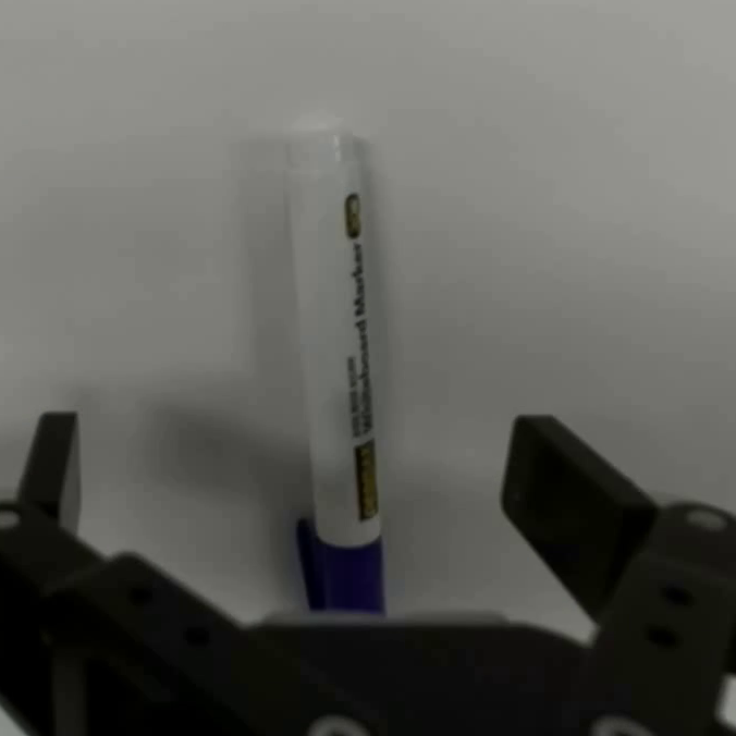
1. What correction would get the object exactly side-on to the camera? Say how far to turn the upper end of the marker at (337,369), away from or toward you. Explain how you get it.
Ends: upper (323,132); lower (352,611)
Axis, lower to upper (right, down, forward): [-0.04, -0.95, -0.31]
Result: turn it away from me by 20 degrees
